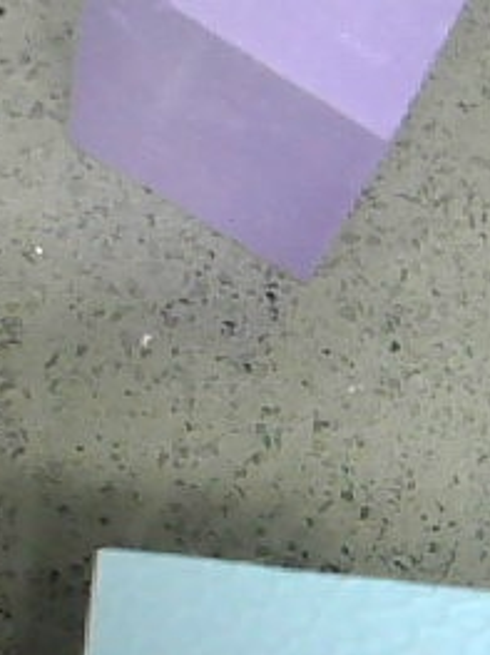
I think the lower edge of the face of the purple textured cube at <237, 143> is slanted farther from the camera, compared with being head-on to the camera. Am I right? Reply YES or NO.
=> YES
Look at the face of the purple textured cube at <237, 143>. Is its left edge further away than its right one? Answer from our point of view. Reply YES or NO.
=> YES
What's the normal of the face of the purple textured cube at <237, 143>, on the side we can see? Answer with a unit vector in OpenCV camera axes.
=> [-0.47, 0.78, -0.42]
